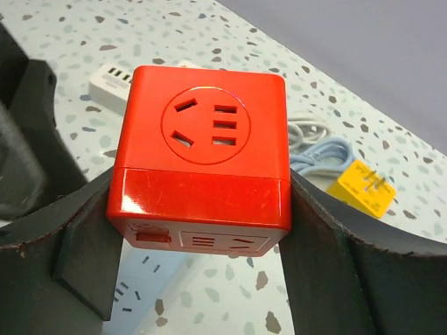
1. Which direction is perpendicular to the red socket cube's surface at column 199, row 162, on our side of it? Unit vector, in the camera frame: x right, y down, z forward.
x=0.09, y=-0.36, z=-0.93
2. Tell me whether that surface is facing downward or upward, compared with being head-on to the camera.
Up
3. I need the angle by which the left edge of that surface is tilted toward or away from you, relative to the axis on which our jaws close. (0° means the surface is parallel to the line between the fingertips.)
2 degrees toward
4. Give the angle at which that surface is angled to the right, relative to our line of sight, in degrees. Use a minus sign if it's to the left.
2
